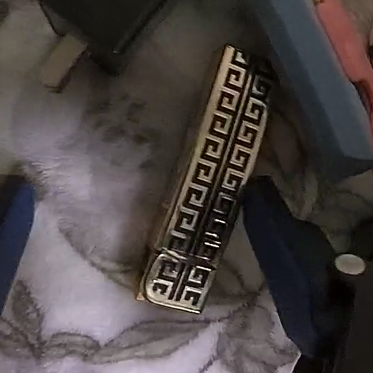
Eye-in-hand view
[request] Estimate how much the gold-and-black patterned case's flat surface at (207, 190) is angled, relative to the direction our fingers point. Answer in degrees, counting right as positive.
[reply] 8
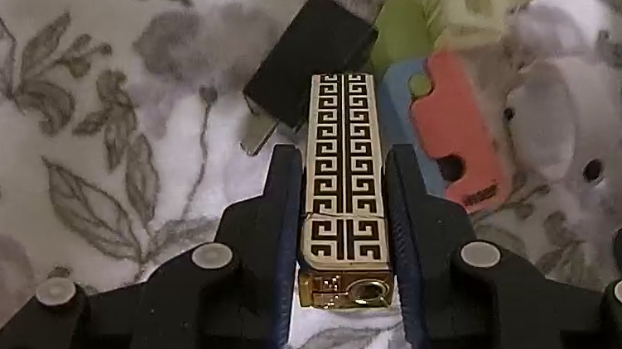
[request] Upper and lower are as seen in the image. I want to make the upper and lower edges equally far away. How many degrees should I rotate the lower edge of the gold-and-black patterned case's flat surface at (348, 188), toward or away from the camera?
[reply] turn it away from the camera by 44°
